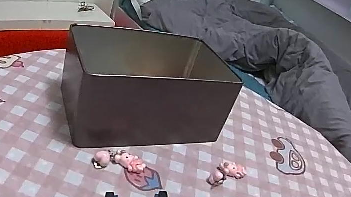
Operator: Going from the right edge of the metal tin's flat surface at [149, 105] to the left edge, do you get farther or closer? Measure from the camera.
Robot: closer
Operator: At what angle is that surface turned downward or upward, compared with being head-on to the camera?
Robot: down by 39 deg
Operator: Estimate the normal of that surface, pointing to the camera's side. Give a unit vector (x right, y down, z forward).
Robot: (0.40, 0.57, -0.72)
